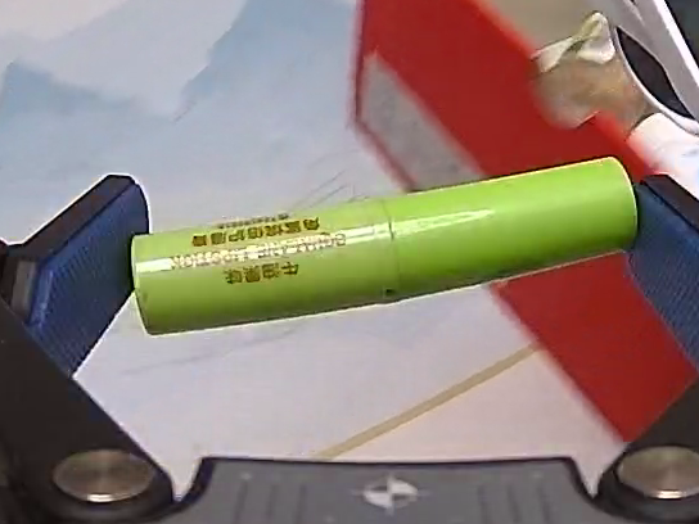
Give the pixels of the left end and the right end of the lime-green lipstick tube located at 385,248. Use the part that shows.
133,289 and 634,194
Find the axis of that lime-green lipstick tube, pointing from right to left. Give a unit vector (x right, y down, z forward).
x=-0.98, y=0.18, z=-0.05
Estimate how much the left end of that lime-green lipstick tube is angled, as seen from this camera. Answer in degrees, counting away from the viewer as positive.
-6
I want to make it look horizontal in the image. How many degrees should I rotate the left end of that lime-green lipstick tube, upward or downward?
Turn it upward by 11°.
